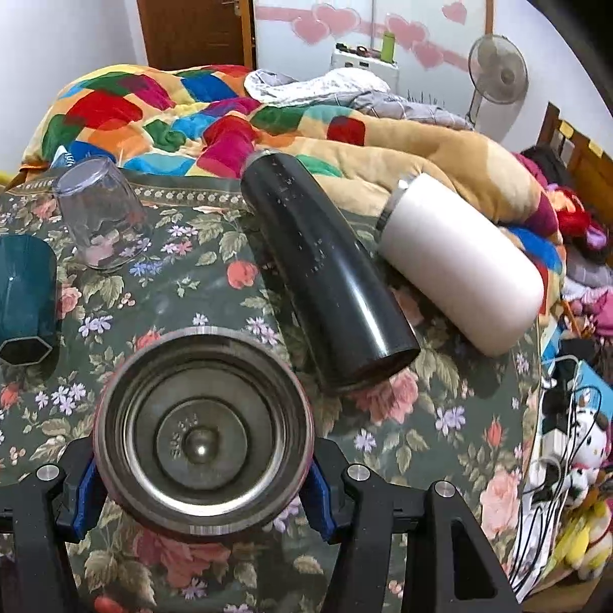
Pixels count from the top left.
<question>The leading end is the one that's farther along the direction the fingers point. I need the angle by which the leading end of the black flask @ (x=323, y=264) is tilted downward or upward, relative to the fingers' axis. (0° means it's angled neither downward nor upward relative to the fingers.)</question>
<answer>Up by 46 degrees.</answer>
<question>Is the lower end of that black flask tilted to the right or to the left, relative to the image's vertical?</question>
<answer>Right.</answer>
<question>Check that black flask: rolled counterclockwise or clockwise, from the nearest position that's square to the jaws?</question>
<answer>CCW.</answer>
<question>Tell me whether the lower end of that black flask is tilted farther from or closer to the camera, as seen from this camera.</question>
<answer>Closer.</answer>
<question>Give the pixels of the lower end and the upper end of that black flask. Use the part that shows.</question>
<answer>(x=372, y=385) and (x=259, y=150)</answer>
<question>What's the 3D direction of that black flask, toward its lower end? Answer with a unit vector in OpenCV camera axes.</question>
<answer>x=0.31, y=0.82, z=-0.47</answer>
